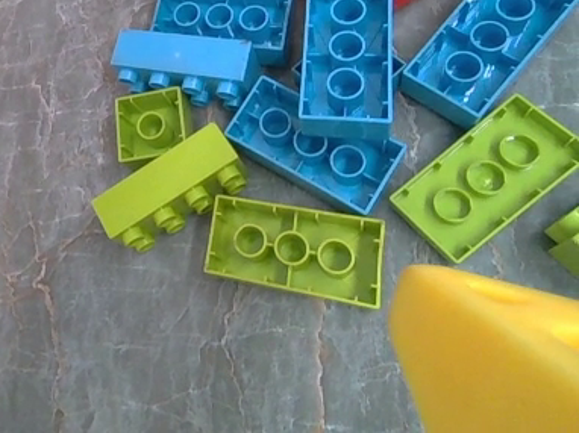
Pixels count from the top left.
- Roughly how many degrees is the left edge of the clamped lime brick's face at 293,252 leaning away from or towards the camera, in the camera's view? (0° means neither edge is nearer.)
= away from the camera by 7 degrees
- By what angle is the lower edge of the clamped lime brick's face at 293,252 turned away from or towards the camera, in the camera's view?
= towards the camera by 8 degrees
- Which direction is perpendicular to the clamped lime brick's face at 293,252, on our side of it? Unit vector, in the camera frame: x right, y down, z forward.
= x=-0.12, y=-0.19, z=-0.97
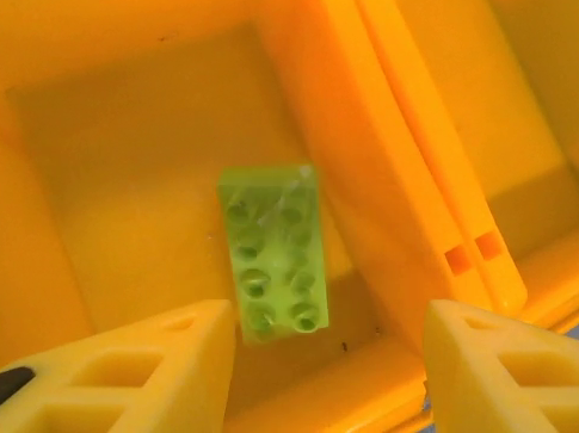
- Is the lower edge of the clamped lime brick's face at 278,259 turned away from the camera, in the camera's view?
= yes
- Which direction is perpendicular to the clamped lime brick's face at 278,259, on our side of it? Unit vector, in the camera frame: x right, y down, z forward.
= x=-0.01, y=0.10, z=-0.99
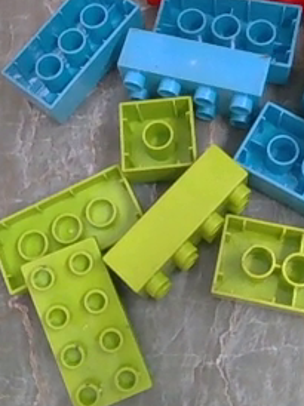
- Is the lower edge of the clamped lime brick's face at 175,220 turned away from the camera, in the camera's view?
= no
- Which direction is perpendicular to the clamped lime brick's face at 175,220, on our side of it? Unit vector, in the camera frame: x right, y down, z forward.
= x=-0.11, y=-0.21, z=-0.97
